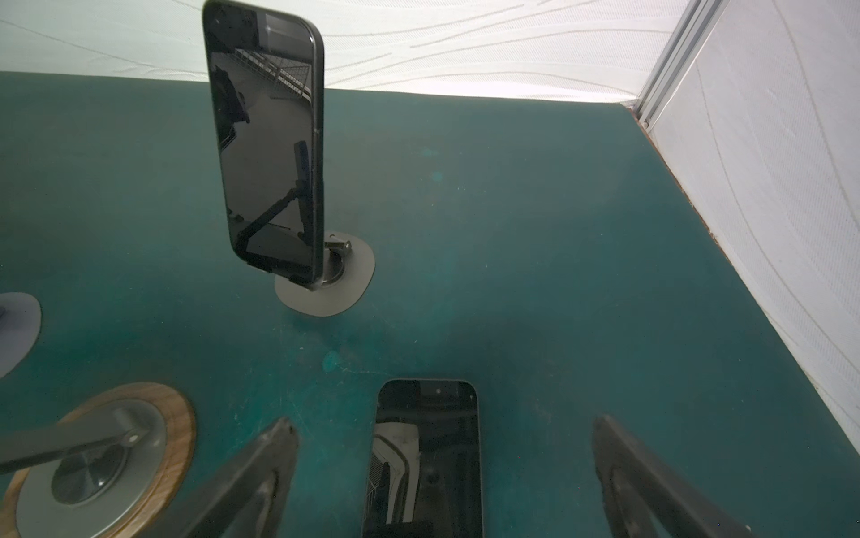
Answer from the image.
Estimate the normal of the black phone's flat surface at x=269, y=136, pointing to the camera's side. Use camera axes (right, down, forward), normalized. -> x=-0.29, y=0.44, z=-0.85
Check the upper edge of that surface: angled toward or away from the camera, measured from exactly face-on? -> Toward
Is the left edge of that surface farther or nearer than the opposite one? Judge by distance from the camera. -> Farther
